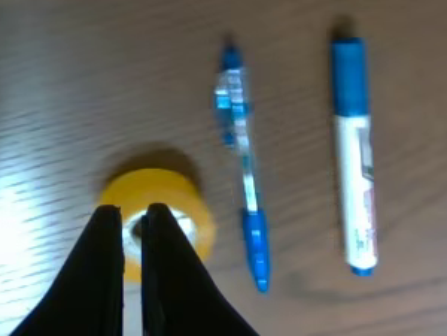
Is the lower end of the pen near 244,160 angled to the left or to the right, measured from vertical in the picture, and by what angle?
Right by 10 degrees.
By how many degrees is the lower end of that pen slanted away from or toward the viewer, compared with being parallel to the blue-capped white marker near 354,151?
0 degrees.
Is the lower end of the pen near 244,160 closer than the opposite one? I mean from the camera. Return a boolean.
False
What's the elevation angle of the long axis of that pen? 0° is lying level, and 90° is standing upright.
1 degree.
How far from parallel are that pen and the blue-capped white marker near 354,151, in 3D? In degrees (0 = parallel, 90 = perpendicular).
1 degree.
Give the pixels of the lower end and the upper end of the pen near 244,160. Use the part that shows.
267,291 and 222,41
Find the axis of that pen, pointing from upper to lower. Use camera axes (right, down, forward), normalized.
(0.15, 0.85, 0.51)
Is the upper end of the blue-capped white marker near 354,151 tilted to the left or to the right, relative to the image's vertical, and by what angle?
Left by 5 degrees.
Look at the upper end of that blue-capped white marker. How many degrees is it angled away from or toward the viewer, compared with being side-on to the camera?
Toward by 31 degrees.
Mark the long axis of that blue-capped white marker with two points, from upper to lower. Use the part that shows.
344,37 and 364,276
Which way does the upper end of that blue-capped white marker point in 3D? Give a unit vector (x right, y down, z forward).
(-0.14, -0.85, -0.51)
